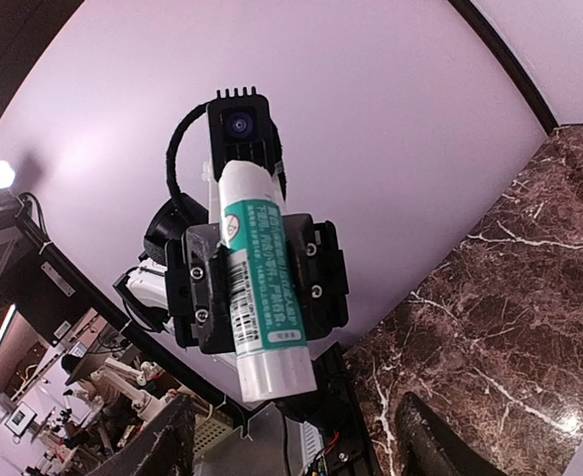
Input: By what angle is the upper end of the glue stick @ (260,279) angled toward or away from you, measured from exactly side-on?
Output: away by 18 degrees
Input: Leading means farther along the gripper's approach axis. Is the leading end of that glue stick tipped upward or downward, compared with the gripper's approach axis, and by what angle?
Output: up by 43 degrees
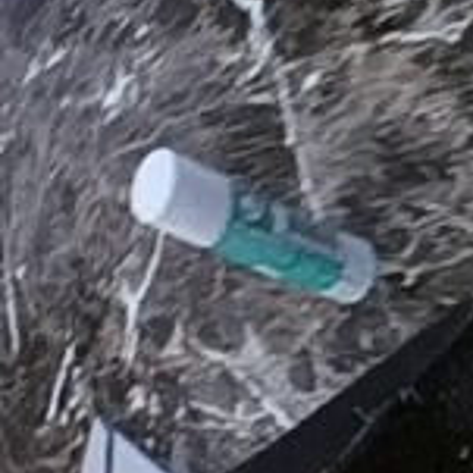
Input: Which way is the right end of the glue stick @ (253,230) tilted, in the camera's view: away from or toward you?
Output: away
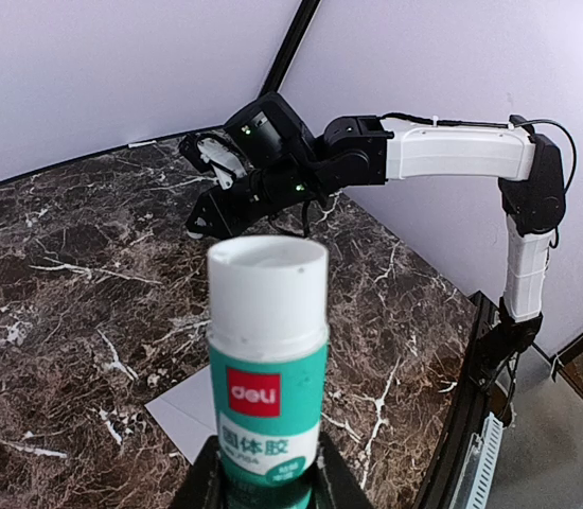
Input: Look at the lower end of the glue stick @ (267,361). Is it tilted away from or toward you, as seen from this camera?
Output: away
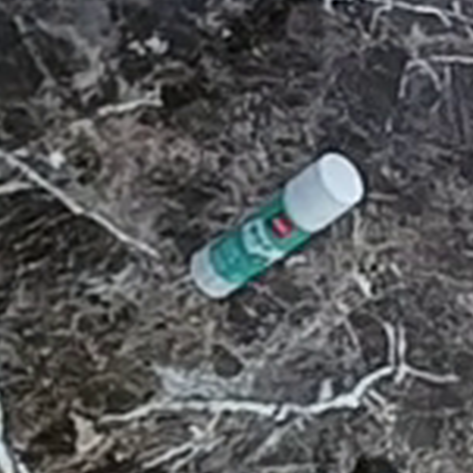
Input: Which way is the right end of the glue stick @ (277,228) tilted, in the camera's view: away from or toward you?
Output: toward
